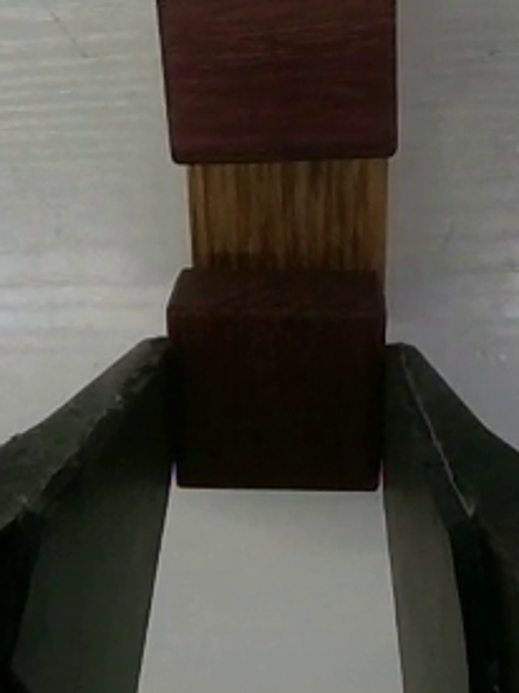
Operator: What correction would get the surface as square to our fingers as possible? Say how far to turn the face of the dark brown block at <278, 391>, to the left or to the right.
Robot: turn it 2 degrees right
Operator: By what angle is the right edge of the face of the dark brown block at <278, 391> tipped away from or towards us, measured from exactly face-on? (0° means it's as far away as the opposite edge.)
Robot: 5 degrees towards
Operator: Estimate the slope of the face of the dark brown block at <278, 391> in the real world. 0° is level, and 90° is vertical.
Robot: 5 degrees
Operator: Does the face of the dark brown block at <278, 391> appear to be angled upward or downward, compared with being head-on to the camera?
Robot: down
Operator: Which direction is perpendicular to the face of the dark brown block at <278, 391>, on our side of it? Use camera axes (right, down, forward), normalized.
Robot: x=-0.09, y=0.42, z=-0.90
